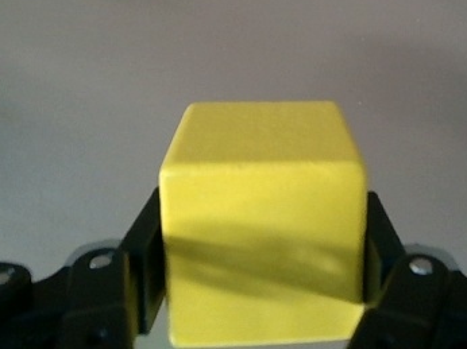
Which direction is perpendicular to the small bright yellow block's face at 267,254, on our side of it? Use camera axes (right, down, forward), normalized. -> (-0.04, 0.38, -0.92)
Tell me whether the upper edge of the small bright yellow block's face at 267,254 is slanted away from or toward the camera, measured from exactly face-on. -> toward
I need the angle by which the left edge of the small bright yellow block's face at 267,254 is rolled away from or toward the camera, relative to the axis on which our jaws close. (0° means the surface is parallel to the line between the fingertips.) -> toward by 5 degrees
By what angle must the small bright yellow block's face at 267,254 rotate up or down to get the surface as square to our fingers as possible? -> 0 degrees
